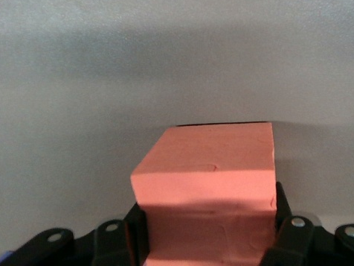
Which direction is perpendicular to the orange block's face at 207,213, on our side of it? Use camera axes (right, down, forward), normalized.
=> x=-0.26, y=0.37, z=-0.89
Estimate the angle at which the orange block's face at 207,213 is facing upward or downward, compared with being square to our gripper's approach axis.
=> Down by 7 degrees
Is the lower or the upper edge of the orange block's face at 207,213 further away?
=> Lower
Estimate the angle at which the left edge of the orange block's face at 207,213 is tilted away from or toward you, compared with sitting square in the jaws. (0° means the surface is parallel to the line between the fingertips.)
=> Away by 5 degrees
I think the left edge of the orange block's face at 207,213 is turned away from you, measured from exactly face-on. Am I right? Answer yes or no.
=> Yes
